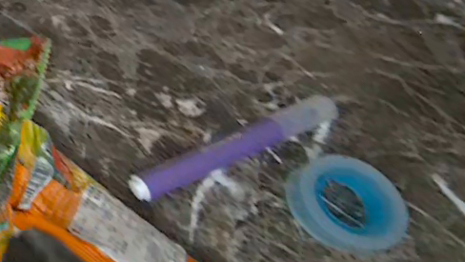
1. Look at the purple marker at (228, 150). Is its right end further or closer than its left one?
further
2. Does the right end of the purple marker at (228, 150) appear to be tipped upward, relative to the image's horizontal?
yep
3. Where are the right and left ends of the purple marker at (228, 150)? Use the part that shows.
(334, 102) and (133, 193)
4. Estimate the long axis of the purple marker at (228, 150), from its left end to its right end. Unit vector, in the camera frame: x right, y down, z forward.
[0.76, -0.46, 0.46]
